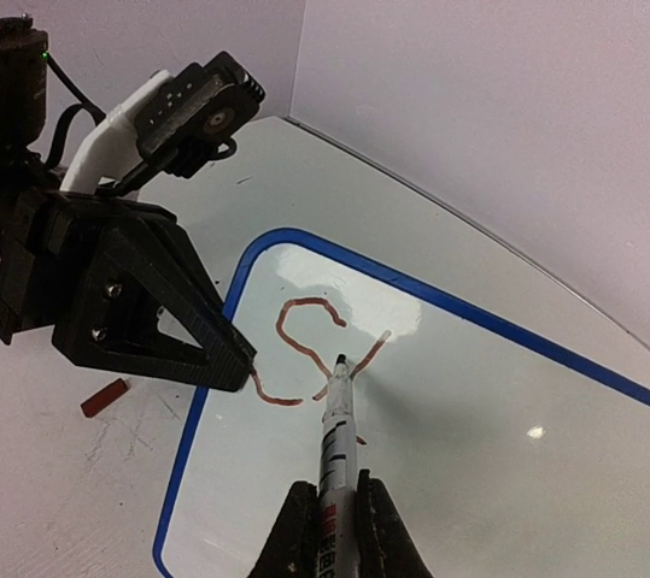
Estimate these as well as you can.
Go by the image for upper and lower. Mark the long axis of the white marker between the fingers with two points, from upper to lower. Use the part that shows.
(340, 354) and (337, 577)
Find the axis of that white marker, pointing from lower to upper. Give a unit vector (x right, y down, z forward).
x=0.04, y=-0.35, z=0.94
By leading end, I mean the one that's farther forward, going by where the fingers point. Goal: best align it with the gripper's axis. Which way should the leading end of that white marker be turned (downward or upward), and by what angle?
Turn it 6 degrees upward.
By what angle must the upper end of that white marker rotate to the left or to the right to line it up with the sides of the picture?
Turn it 1 degree to the left.
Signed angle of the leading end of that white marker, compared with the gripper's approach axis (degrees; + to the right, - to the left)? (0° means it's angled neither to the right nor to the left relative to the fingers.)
1
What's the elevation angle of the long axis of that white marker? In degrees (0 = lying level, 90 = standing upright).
23 degrees.
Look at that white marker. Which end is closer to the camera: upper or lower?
The lower end.
